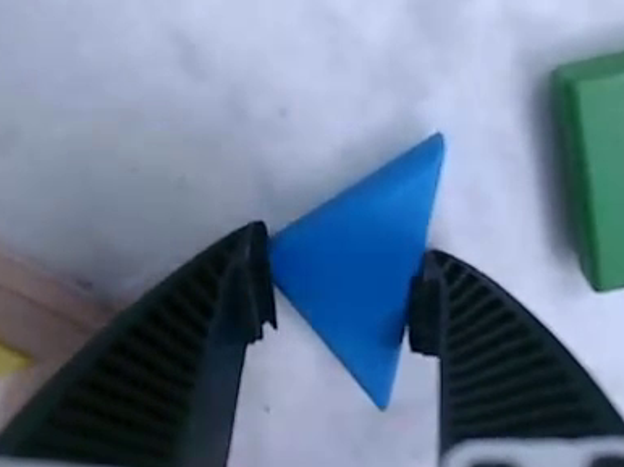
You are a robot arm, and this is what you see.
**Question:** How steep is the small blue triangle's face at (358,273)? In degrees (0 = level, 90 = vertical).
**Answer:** 3 degrees

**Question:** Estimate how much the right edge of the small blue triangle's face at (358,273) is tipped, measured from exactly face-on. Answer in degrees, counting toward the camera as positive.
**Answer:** 4

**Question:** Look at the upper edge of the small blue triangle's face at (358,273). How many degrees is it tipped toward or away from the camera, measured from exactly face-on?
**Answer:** 32 degrees toward

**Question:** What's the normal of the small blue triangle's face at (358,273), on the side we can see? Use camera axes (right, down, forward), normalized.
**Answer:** x=-0.12, y=0.48, z=-0.87

